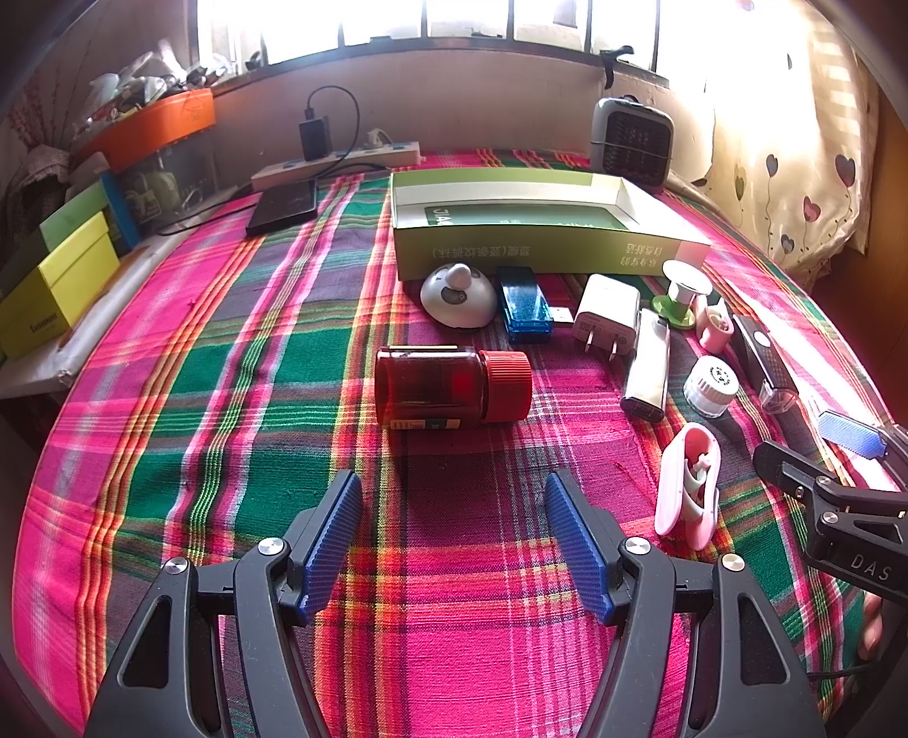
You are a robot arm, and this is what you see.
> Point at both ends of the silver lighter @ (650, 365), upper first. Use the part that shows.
(656, 310) and (641, 419)
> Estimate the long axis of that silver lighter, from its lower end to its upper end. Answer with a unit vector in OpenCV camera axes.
[0.48, -0.64, 0.59]
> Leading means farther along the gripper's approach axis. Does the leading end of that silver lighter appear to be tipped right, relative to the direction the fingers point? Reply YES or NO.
YES
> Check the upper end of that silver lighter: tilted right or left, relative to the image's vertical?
right
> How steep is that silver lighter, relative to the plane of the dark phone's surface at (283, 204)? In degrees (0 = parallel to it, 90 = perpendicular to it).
1°
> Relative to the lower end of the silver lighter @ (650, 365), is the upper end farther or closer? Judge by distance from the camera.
farther
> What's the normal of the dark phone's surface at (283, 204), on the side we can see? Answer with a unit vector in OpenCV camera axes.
[0.01, -0.68, -0.73]
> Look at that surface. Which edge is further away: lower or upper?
upper
